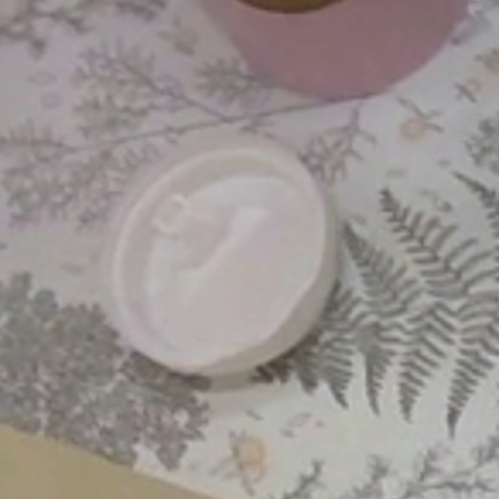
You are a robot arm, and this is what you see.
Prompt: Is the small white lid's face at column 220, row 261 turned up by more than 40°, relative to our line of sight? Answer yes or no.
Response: No.

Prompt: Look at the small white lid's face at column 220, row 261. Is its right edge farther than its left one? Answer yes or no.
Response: No.

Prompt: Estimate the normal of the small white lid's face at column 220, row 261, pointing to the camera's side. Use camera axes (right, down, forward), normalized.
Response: (-0.46, -0.38, -0.81)

